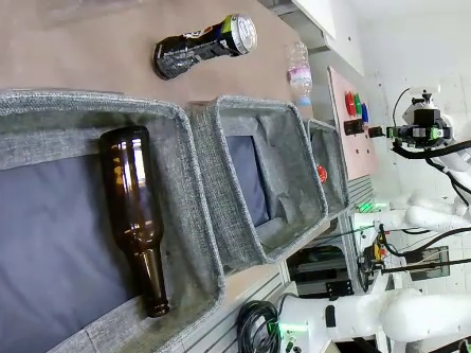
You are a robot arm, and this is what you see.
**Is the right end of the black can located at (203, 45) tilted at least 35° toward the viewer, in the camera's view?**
nope

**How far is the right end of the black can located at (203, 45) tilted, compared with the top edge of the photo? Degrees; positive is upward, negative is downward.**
19

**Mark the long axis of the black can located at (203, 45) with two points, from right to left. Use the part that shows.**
(255, 29) and (152, 64)

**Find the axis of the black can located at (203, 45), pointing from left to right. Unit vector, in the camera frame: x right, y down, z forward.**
x=0.89, y=-0.16, z=-0.43

